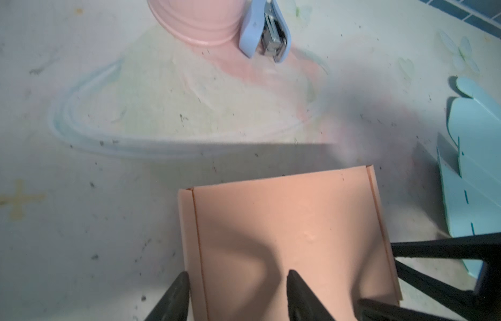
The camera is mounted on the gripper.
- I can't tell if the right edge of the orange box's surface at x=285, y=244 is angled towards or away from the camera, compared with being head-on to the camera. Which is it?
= away from the camera
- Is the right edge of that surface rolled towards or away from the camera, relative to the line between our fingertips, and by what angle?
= away from the camera by 20°
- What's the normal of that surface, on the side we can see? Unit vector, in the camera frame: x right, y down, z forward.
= x=0.41, y=-0.27, z=-0.87
